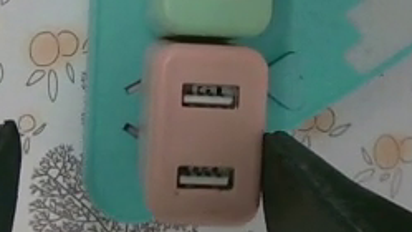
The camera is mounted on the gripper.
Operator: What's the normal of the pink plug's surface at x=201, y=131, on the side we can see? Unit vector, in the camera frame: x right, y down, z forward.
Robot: [0.06, 0.12, -0.99]
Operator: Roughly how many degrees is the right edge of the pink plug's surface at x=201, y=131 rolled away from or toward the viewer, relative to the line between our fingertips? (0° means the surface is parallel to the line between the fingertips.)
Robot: 2 degrees toward
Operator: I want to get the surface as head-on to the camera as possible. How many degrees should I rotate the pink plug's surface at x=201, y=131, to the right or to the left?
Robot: turn it 3 degrees left
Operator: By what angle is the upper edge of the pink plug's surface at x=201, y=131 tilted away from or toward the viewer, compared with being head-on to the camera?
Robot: 8 degrees toward
